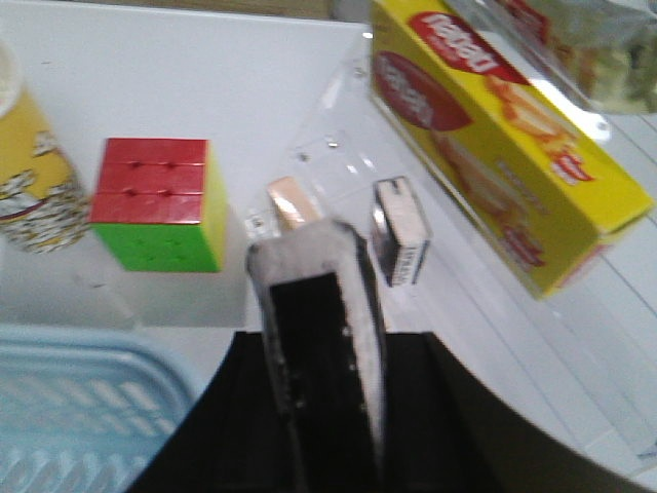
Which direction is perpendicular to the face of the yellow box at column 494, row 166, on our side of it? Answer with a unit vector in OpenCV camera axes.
(-0.85, 0.46, -0.25)
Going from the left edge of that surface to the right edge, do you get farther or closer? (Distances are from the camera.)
closer
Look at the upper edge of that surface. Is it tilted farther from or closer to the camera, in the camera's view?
closer
